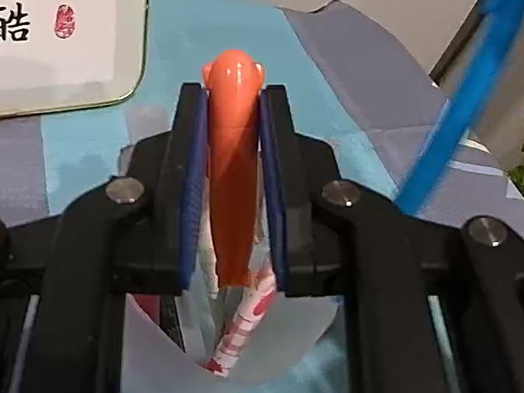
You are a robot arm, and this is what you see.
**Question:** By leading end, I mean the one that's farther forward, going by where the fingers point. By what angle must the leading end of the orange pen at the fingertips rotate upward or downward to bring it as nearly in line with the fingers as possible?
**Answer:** turn it 64° downward

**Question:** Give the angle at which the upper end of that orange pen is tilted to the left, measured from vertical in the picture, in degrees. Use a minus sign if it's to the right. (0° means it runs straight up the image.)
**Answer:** 0

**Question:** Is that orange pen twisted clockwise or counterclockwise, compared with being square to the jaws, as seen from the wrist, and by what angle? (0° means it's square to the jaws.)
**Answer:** 0°

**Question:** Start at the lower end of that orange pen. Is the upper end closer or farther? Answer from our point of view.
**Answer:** closer

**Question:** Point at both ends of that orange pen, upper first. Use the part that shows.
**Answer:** 234,50 and 233,287

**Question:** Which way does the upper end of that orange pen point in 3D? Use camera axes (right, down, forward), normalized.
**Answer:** [0.01, -0.97, -0.26]

